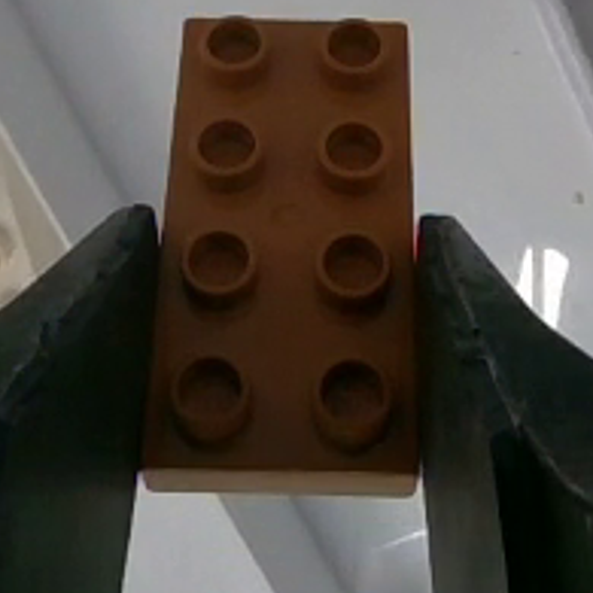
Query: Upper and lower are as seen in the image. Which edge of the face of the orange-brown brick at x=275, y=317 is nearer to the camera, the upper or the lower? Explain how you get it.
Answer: Normal (right, down, forward): x=-0.03, y=-0.41, z=-0.91
Result: Lower.
